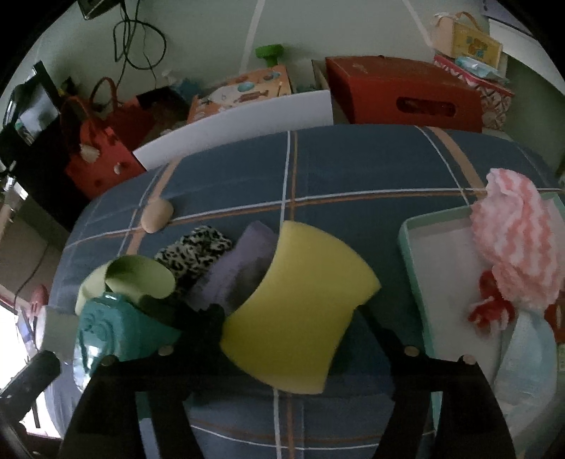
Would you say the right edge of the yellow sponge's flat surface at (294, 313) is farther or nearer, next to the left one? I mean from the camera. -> farther
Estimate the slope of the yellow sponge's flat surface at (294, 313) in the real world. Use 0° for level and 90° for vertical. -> 23°
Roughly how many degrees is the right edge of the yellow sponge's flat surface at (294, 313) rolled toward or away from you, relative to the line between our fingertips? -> away by 6°
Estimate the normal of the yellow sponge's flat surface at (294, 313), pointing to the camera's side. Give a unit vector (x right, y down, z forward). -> (0.10, -0.34, -0.93)
